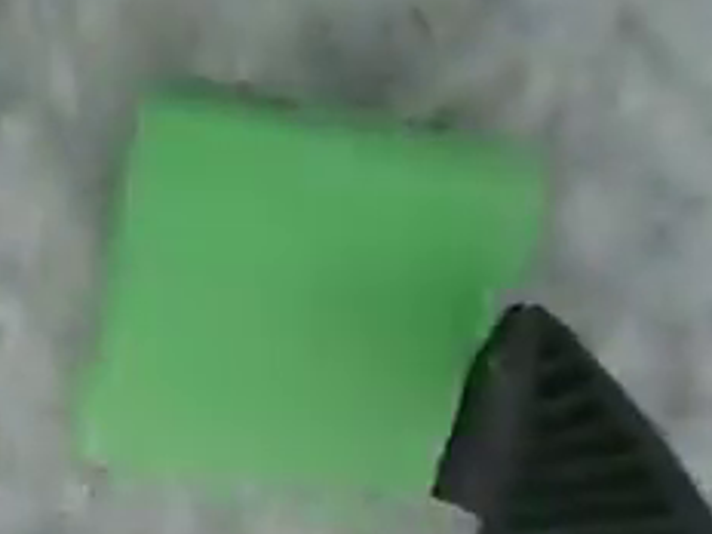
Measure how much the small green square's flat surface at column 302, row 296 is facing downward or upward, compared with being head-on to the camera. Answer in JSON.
{"direction": "down", "degrees": 25}

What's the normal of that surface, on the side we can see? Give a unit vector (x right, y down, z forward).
[0.15, 0.40, -0.91]

